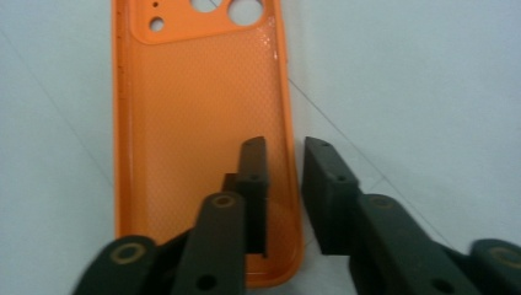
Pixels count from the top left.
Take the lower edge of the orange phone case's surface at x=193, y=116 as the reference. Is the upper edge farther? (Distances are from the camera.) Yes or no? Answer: Yes.
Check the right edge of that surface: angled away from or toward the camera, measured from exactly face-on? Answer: Toward.
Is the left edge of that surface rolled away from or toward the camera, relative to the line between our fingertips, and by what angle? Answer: Away by 7°.
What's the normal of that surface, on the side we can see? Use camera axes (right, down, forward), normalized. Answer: x=-0.11, y=-0.12, z=-0.99
